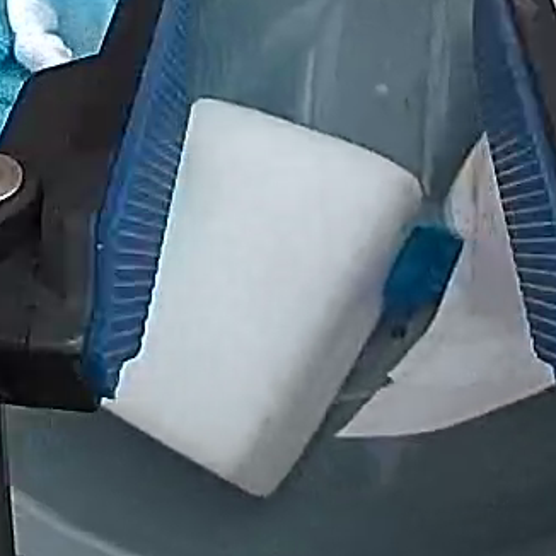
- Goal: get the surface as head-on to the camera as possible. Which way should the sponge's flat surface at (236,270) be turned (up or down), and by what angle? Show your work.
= Normal (right, down, forward): x=-0.16, y=-0.26, z=-0.95
Result: turn it down by 16°
